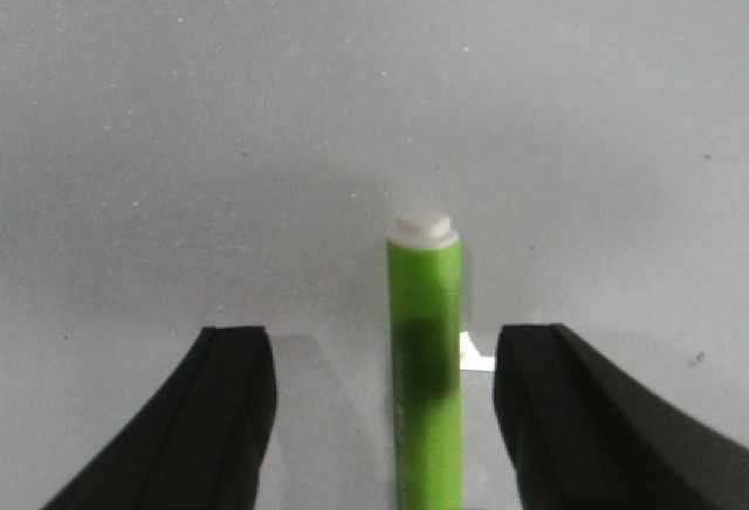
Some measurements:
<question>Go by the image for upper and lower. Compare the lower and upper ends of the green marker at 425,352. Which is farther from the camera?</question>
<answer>lower</answer>
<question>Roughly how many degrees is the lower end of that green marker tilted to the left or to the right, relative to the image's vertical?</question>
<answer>right by 1 degree</answer>
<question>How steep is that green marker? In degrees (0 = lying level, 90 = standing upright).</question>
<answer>0 degrees</answer>
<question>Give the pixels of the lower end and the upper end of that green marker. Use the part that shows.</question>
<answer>428,509 and 423,214</answer>
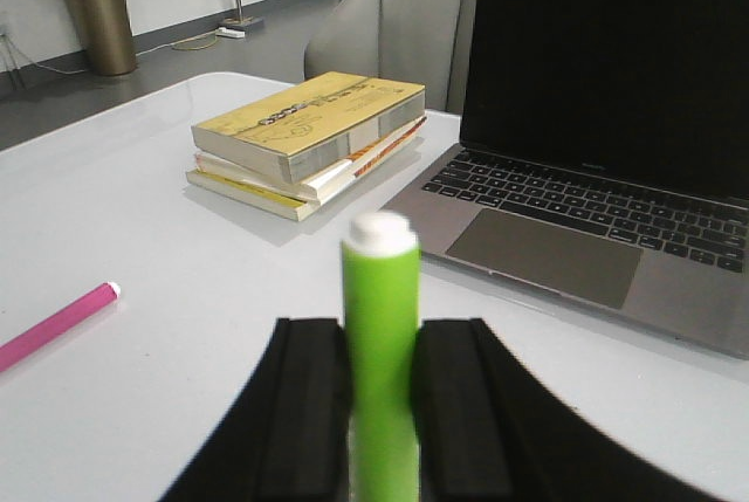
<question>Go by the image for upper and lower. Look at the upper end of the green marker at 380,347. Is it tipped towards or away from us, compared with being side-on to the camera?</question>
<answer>towards</answer>
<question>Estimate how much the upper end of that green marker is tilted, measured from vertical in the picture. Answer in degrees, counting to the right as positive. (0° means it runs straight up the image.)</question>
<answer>-1</answer>
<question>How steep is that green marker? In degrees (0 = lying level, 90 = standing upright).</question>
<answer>79 degrees</answer>
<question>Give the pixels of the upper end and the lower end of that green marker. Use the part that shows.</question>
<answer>379,211 and 382,501</answer>
